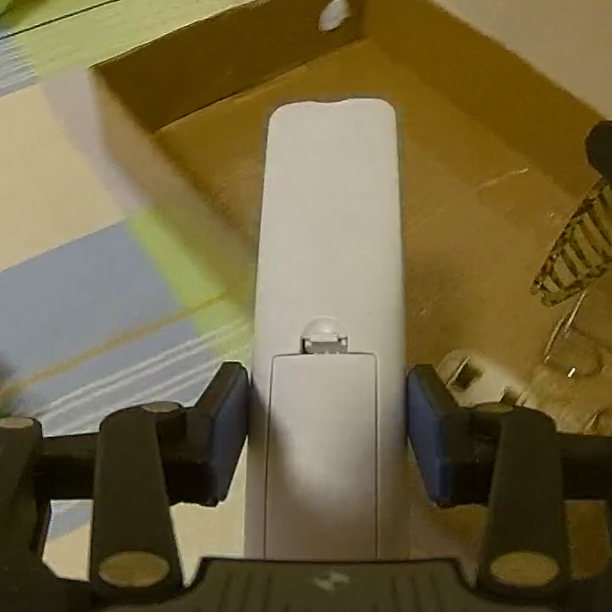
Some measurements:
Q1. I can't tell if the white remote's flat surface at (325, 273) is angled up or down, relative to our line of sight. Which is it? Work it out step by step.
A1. Normal (right, down, forward): (-0.08, -0.42, -0.90)
Result: Up.

